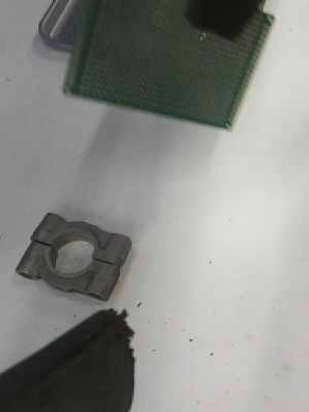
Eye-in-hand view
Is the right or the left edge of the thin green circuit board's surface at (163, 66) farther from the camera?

the right edge

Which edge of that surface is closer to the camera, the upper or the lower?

the upper edge

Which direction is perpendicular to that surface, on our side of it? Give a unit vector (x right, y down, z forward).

x=0.29, y=0.46, z=-0.84

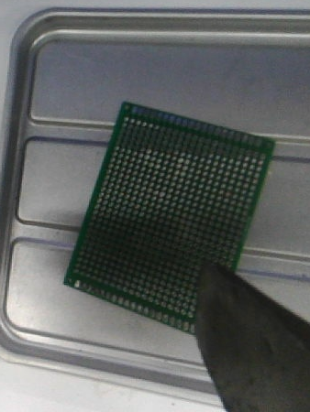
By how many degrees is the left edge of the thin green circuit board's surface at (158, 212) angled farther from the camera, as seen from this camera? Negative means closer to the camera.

-1

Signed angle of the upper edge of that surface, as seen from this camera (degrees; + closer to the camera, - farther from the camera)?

-4

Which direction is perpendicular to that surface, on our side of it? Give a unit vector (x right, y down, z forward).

x=0.01, y=-0.08, z=-1.00

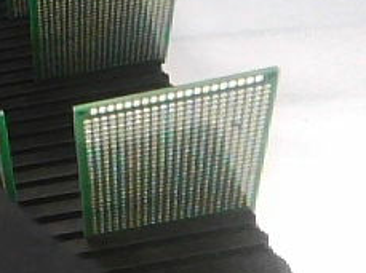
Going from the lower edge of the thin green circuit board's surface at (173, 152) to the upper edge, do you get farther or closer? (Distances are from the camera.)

closer

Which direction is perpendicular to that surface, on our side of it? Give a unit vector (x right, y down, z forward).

x=0.36, y=0.74, z=-0.57

